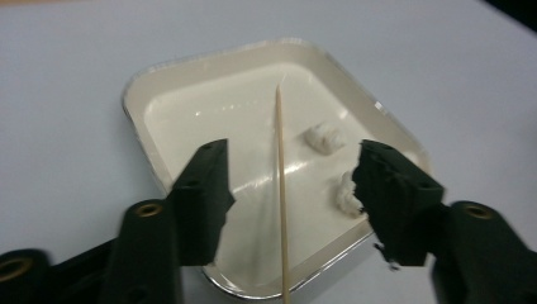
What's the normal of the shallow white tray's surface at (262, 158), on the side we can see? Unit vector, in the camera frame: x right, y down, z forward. [0.17, -0.57, -0.81]
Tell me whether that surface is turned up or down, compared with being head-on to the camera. Up
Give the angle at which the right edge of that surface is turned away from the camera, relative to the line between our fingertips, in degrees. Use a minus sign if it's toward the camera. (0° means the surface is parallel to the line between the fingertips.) 10
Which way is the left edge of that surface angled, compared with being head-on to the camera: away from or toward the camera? Toward
